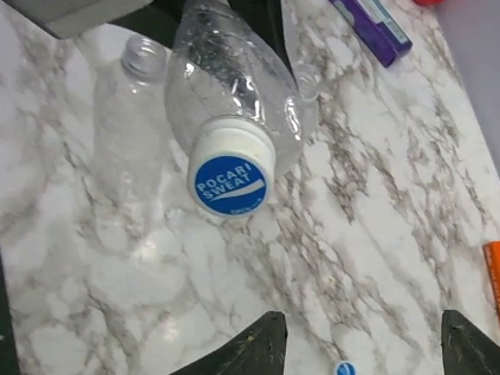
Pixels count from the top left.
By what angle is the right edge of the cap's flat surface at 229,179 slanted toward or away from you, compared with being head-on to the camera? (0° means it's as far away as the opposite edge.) toward by 2 degrees
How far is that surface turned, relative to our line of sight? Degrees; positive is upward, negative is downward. -31
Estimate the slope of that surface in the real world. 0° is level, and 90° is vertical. 61 degrees
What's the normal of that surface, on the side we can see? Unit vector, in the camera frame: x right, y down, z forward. (0.00, 0.53, -0.85)
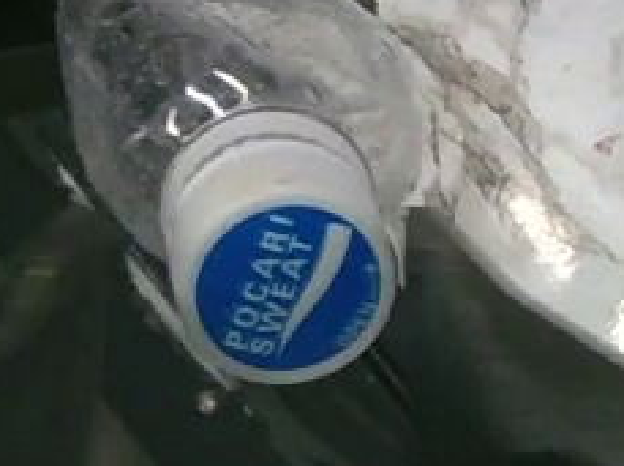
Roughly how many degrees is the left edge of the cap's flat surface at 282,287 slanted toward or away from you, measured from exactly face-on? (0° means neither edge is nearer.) toward by 6 degrees
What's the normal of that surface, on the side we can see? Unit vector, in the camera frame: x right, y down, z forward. (0.11, 0.43, -0.89)
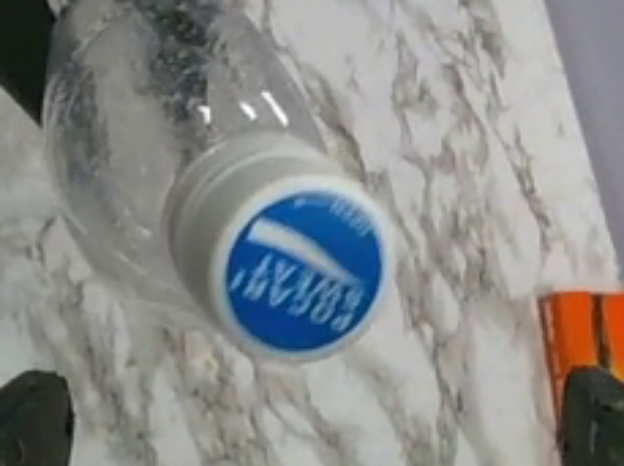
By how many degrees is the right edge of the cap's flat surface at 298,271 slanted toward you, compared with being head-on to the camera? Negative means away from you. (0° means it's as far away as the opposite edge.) -17
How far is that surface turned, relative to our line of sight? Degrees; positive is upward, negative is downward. -20
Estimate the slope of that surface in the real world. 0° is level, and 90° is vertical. 37 degrees
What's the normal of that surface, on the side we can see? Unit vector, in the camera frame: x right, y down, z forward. (0.29, 0.29, -0.91)
